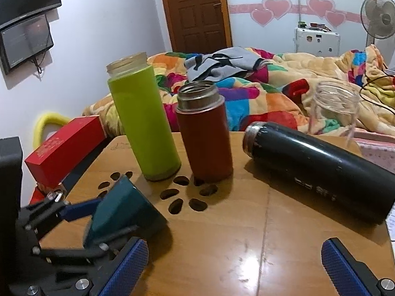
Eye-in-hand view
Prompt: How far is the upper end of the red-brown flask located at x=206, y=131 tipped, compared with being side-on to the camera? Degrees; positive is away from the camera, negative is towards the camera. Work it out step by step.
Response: Ends: upper x=196, y=81; lower x=216, y=181
Axis, lower to upper (right, down, forward): [-0.20, -0.83, -0.53]
Result: -30

